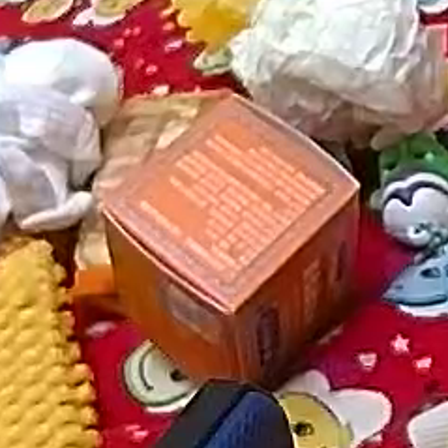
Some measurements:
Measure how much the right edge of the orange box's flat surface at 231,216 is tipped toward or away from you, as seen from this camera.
Toward me by 4°.
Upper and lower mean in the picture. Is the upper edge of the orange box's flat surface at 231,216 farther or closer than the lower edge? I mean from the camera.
Farther.
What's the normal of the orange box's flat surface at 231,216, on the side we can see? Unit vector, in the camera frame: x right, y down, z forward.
(-0.06, -0.58, -0.81)
